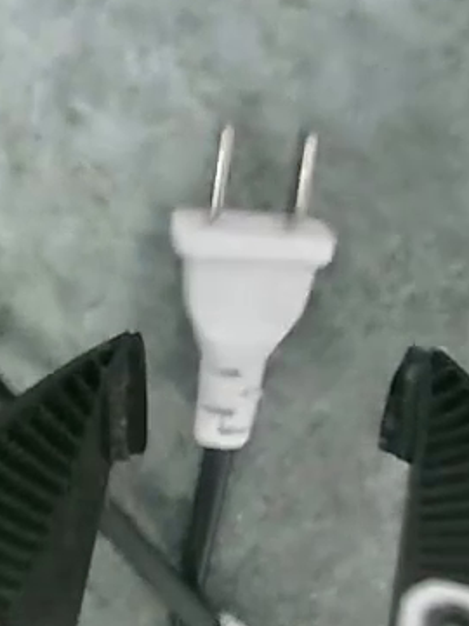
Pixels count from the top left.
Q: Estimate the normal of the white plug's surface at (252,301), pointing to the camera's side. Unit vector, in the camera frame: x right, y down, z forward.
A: [0.13, 0.40, -0.91]
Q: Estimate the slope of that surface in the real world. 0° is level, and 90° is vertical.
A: 1°
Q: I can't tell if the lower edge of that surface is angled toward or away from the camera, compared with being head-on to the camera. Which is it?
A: away
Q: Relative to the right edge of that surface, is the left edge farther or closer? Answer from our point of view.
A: closer
